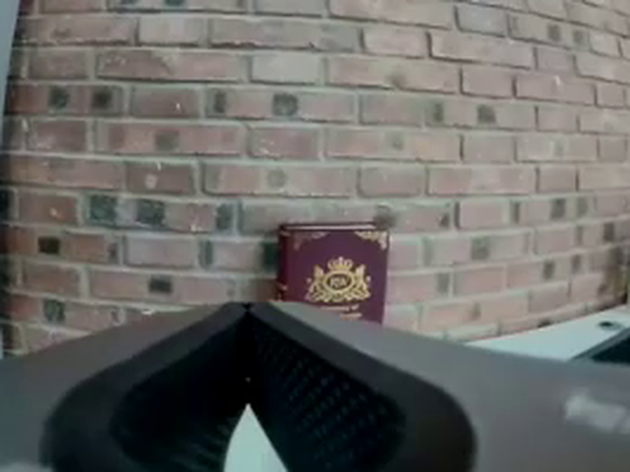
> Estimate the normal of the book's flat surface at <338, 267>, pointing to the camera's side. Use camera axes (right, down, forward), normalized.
(0.26, 0.19, -0.95)
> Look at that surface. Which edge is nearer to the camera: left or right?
The left edge.
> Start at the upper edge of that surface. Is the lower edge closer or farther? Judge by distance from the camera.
Farther.
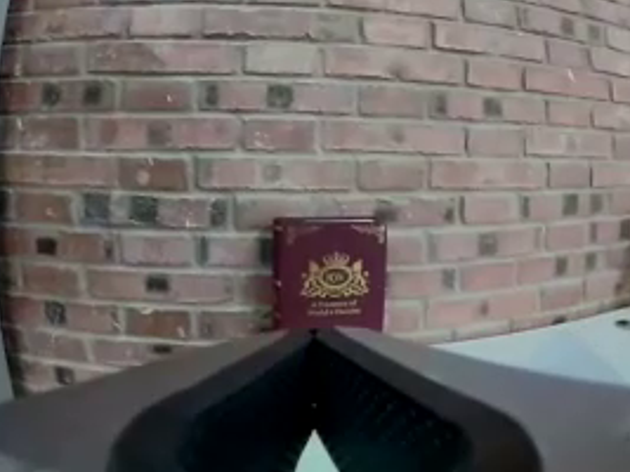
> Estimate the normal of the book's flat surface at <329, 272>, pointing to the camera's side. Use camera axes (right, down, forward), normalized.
(0.17, 0.19, -0.97)
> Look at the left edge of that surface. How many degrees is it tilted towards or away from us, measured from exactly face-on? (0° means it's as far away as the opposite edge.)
12 degrees towards us.
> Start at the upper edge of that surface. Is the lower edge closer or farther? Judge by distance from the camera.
Farther.
